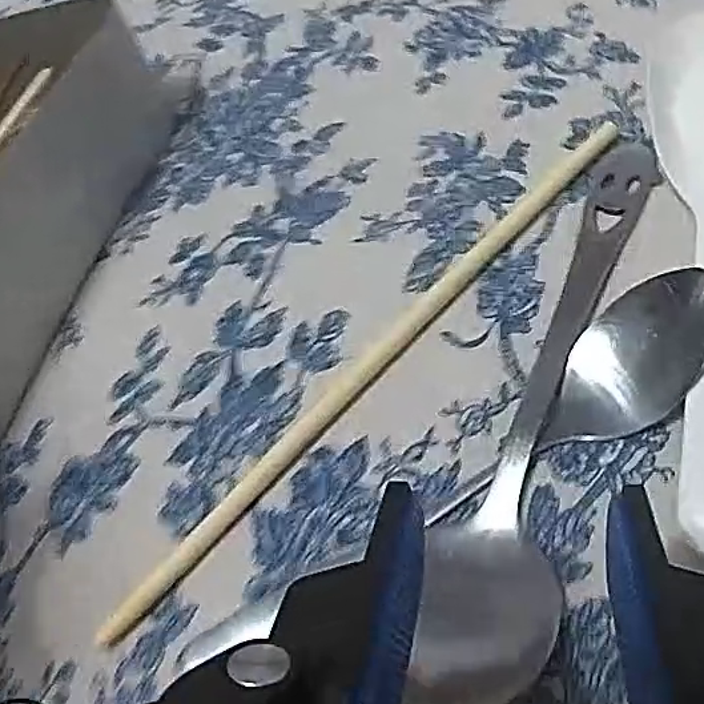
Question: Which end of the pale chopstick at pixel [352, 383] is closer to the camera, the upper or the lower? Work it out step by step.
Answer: Ends: lower [101, 645]; upper [613, 125]
Axis, upper to lower (right, down, forward): (-0.70, 0.69, -0.19)
Result: lower

